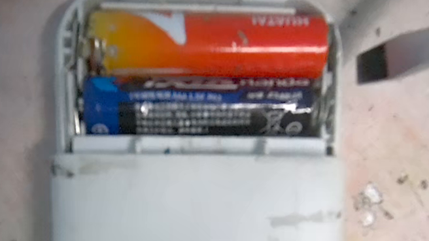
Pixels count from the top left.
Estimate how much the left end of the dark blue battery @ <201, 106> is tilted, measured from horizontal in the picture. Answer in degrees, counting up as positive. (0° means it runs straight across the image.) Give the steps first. Ends: left <82, 106>; right <320, 106>
Result: 0
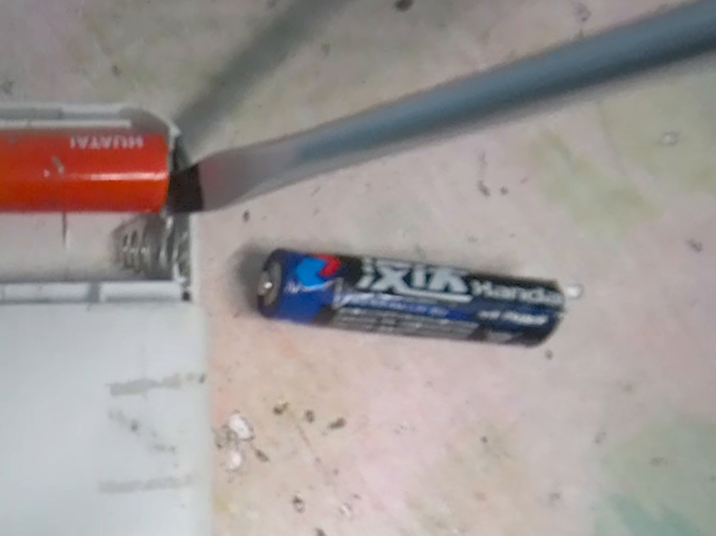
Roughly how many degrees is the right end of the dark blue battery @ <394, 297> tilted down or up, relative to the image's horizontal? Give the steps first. Ends: right <561, 319>; left <258, 280>
Result: 7 deg down
